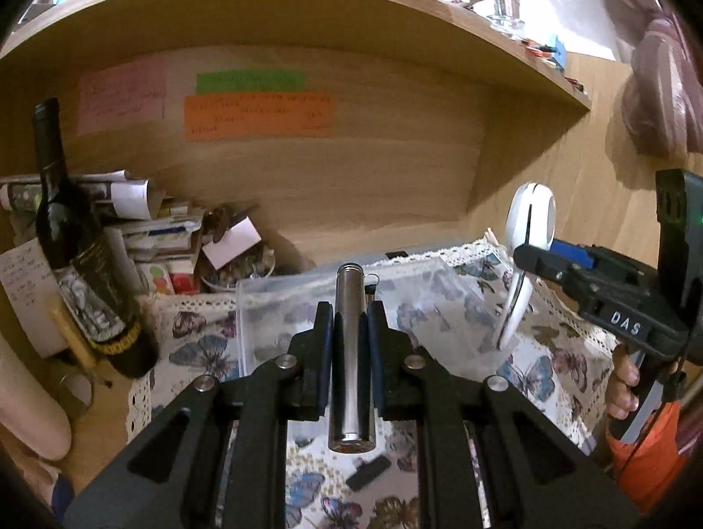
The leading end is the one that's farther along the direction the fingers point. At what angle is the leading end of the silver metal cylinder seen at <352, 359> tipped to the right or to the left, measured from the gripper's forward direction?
0°

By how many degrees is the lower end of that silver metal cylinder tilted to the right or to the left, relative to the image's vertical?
1° right

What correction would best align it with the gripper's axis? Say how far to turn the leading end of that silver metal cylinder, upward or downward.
turn it 27° down

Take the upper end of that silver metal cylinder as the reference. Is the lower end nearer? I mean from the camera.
yep

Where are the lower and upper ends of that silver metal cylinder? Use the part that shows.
<353, 453> and <351, 262>

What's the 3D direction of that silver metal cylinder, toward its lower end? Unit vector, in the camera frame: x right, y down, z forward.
[0.01, 0.74, -0.68]

